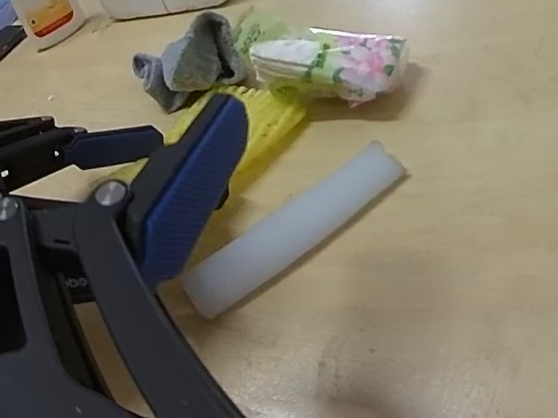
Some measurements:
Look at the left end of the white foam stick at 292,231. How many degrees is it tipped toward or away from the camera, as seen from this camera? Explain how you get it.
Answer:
Ends: left 189,300; right 392,154
Axis, right to left (right, down, forward): [-0.80, 0.60, -0.05]
Result: Toward the camera by 3°
